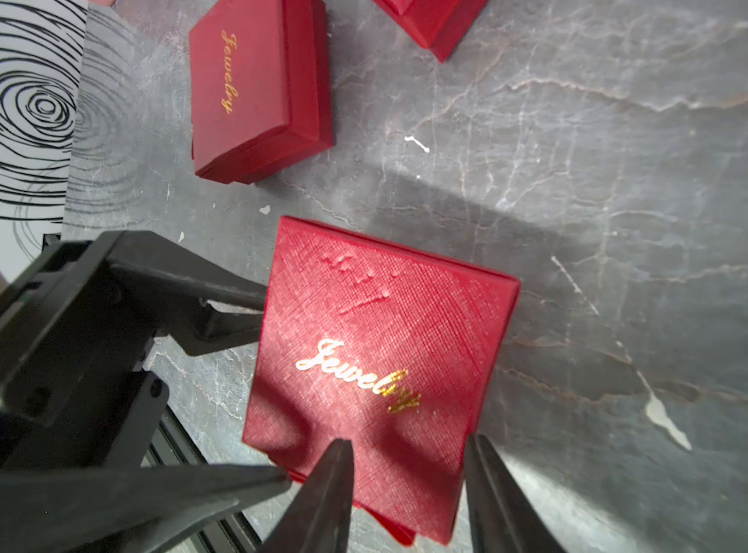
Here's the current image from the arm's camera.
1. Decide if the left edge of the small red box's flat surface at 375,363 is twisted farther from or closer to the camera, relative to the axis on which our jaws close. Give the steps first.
Normal (right, down, forward): x=-0.38, y=0.04, z=-0.92
Line between the fingertips: x=0.99, y=0.01, z=-0.11
Result: Farther
